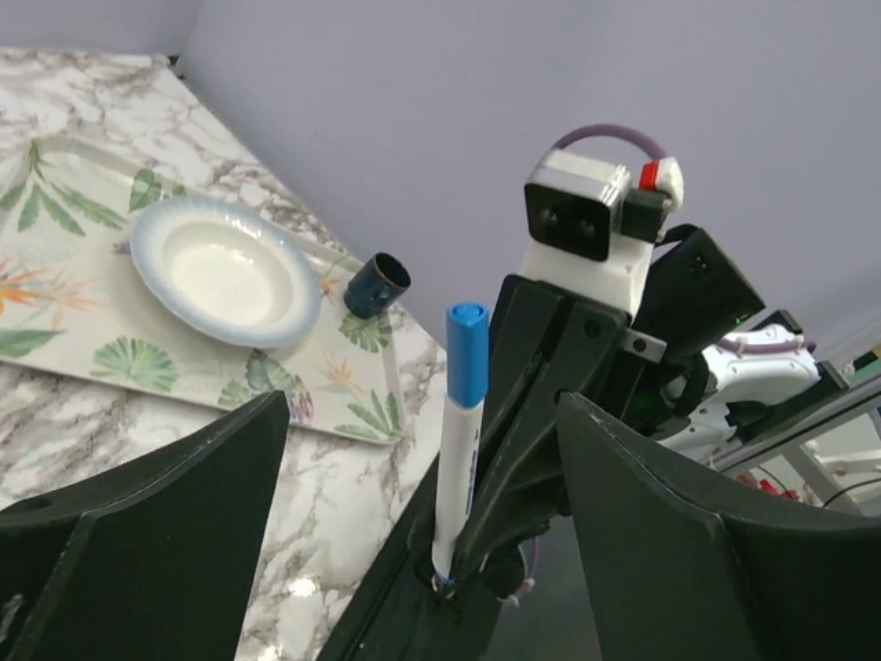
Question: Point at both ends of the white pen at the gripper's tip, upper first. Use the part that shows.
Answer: 475,303 and 443,583

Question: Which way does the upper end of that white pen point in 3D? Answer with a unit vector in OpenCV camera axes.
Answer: (0.06, -0.85, -0.52)

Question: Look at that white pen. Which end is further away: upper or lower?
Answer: Lower.

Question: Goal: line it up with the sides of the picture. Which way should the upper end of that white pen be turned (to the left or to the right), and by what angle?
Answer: Turn it left by 6 deg.

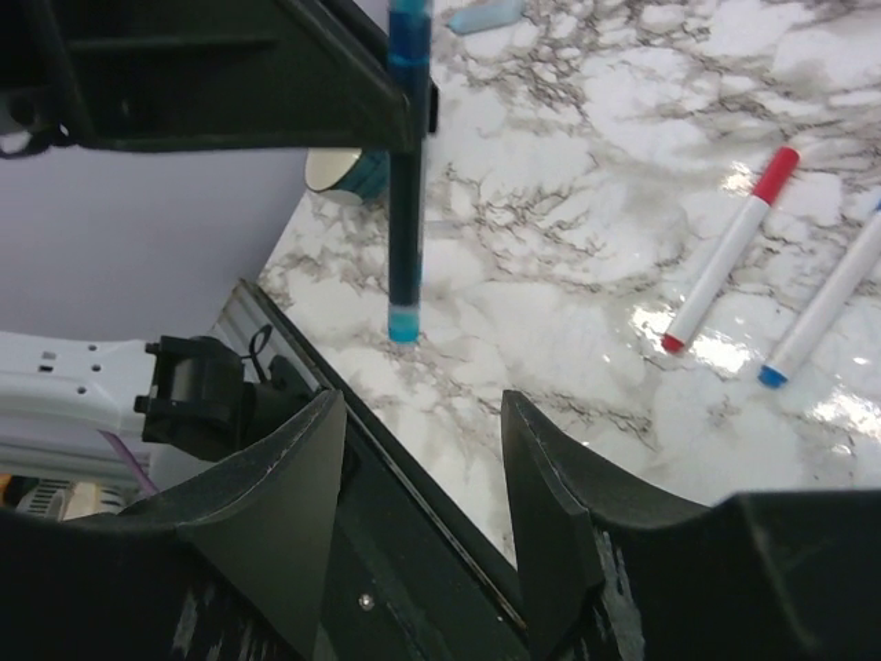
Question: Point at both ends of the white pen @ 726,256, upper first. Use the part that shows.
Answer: 792,149 and 668,351

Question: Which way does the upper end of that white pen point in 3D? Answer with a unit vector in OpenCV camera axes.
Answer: (0.49, -0.86, -0.10)

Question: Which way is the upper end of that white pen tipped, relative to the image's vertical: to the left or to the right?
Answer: Right.

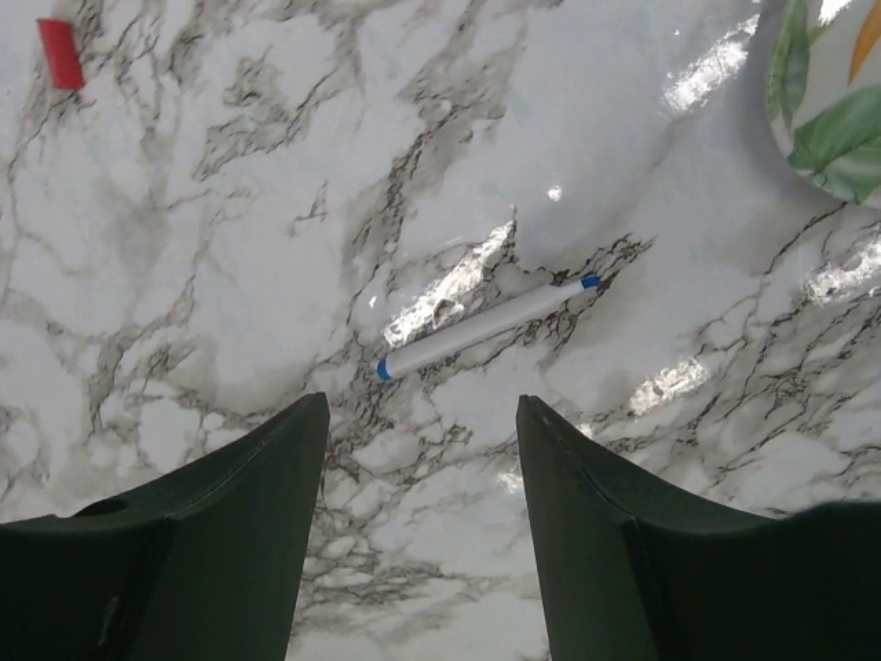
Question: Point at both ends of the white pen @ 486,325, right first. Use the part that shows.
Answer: 598,277 and 377,372

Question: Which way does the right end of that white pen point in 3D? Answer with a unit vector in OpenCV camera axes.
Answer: (0.85, -0.38, -0.37)

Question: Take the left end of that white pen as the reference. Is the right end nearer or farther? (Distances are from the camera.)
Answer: Nearer.

